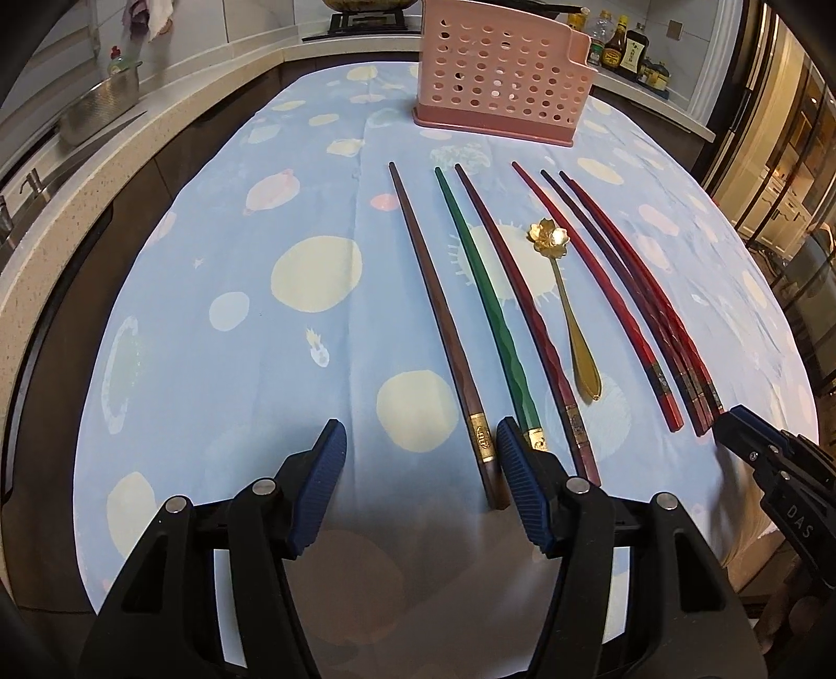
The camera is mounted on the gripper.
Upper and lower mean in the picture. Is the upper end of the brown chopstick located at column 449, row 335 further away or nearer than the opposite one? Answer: further away
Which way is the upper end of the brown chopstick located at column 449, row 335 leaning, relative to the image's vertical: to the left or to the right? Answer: left
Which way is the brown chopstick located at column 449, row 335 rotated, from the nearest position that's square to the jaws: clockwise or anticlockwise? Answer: anticlockwise
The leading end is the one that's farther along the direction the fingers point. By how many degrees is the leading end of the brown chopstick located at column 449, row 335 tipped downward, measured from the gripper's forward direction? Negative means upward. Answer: -44
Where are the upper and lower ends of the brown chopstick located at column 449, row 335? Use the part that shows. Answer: column 389, row 162 and column 501, row 509
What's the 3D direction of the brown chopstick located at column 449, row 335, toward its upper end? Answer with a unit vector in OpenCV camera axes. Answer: [-0.22, -0.84, 0.49]
